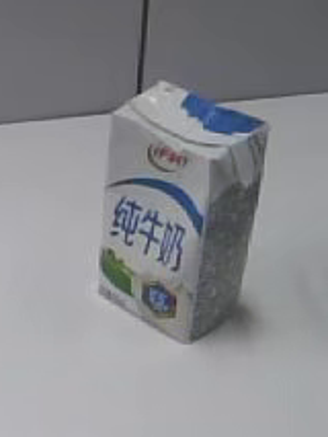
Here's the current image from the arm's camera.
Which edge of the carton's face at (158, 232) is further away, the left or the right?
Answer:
Left.
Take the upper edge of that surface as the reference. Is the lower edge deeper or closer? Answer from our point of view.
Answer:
Deeper.
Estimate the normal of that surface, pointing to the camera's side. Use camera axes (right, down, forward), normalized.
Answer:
x=-0.65, y=0.40, z=-0.65
